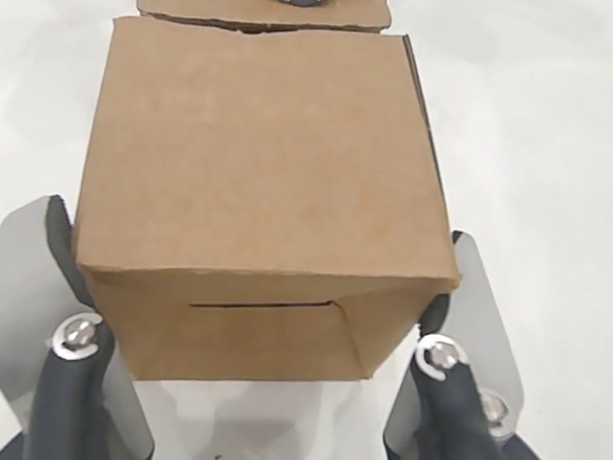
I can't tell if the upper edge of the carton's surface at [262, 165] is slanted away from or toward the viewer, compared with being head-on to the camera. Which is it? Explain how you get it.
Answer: Normal (right, down, forward): x=0.11, y=-0.53, z=-0.84
Result: Away
